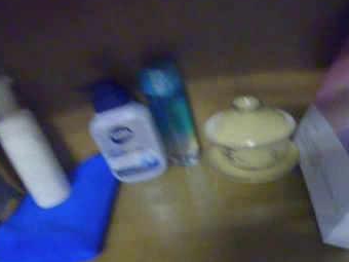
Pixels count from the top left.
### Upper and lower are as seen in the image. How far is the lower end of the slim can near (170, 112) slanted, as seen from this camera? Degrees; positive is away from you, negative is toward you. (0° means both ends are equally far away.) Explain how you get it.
Ends: lower (188, 166); upper (152, 61)
Axis, upper to lower (right, down, forward): (0.24, 0.81, 0.53)
Result: 29

